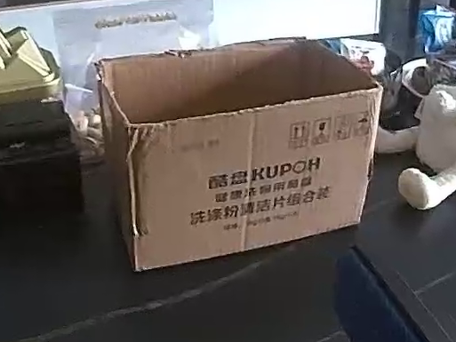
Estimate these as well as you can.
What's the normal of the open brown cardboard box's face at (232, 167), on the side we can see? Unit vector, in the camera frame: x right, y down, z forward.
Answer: [0.33, 0.51, -0.80]
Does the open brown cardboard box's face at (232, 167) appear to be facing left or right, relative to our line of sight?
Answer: Right
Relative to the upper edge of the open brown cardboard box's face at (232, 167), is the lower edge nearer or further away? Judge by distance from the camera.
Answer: Further away
